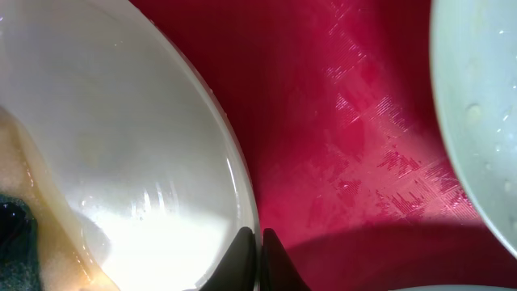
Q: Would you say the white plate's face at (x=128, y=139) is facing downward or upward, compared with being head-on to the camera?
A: down
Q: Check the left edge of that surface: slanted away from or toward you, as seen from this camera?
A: away
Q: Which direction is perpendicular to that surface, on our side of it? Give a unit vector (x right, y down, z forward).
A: (-0.23, 0.35, -0.91)
